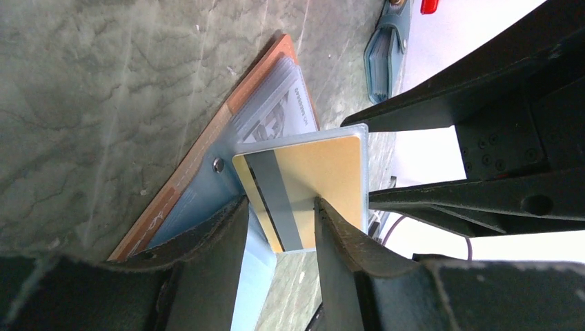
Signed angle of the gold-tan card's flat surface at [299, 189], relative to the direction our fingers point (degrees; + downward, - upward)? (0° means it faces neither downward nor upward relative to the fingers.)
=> -13
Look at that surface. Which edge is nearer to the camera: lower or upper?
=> the upper edge
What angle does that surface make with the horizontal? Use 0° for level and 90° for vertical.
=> 62 degrees
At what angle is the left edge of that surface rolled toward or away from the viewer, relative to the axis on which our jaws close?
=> 1 degree toward the viewer
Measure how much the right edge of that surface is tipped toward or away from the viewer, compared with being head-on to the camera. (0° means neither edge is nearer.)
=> 2 degrees away from the viewer
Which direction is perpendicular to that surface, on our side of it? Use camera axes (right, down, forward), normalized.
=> (0.01, 0.62, -0.79)
